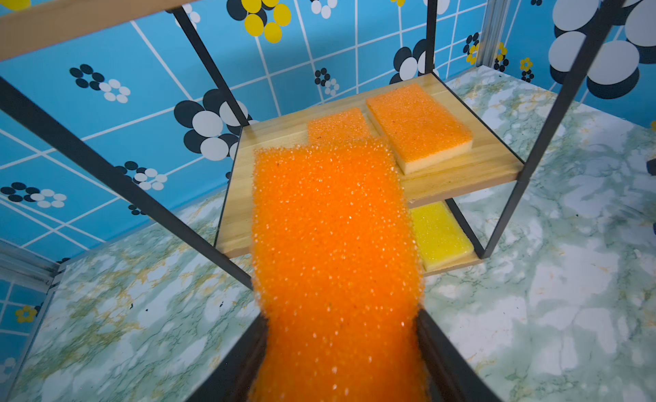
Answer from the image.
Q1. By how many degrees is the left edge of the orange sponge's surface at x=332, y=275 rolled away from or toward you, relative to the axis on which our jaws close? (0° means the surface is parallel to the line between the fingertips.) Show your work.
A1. Normal (right, down, forward): x=-0.03, y=-0.44, z=-0.90
Line between the fingertips: x=1.00, y=0.00, z=-0.05
Result: Toward by 1 degree

